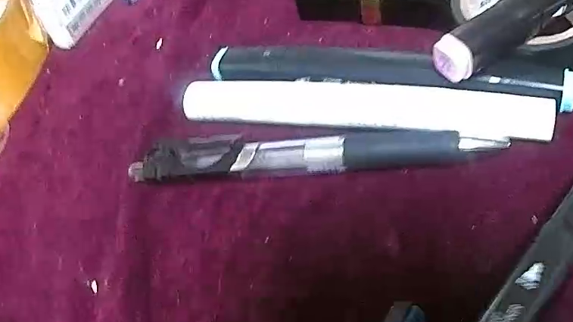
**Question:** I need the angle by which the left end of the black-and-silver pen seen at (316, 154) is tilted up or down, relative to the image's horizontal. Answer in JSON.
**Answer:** {"direction": "down", "degrees": 3}

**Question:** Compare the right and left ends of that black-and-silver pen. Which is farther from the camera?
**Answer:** Left

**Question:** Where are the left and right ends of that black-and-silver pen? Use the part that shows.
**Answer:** (127, 168) and (509, 145)

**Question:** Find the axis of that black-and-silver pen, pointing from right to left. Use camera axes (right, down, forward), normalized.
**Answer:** (-0.93, 0.05, 0.36)

